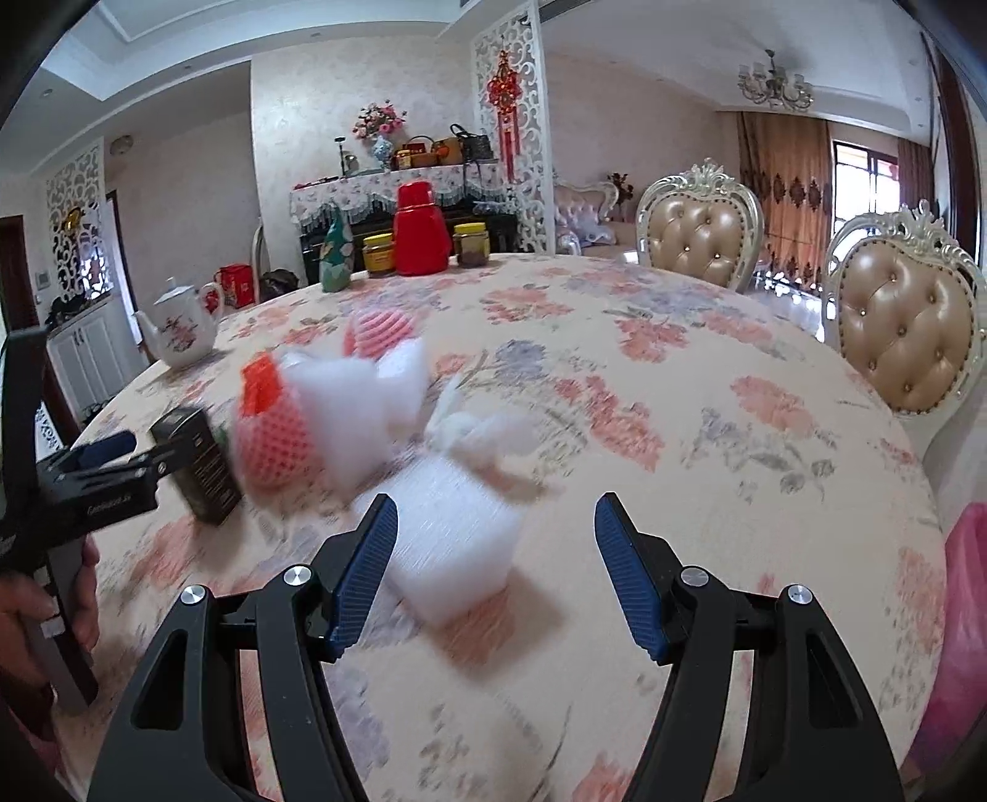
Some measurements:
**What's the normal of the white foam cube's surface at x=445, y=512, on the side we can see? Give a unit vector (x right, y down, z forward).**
[-0.10, -0.81, -0.58]

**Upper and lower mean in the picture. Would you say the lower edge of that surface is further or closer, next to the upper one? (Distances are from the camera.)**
closer

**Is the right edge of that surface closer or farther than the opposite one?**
closer

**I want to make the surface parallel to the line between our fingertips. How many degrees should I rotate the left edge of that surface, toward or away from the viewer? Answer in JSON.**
{"turn": "toward", "degrees": 6}

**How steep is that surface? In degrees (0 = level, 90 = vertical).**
5°

